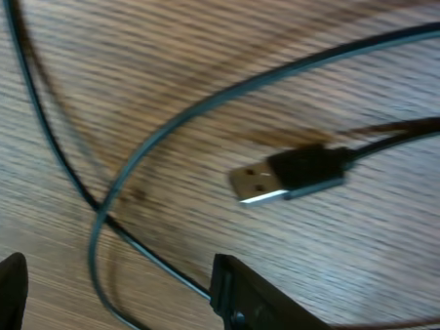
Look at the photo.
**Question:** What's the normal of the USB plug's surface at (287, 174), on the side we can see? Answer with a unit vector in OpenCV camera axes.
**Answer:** (-0.12, -0.61, -0.79)

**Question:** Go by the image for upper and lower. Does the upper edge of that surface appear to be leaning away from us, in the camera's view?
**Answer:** yes

